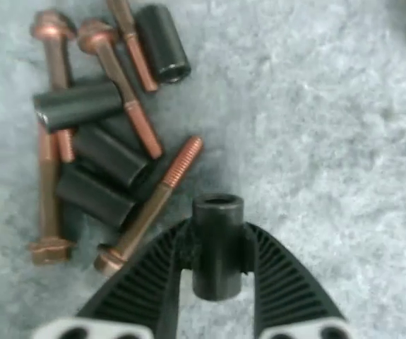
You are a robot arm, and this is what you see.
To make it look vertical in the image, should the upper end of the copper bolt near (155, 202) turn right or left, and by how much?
turn it left by 34 degrees
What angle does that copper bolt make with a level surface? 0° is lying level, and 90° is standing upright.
3 degrees
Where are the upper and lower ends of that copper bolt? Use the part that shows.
(199, 137) and (106, 275)
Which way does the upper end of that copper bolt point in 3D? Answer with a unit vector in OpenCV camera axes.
[0.54, -0.83, 0.12]
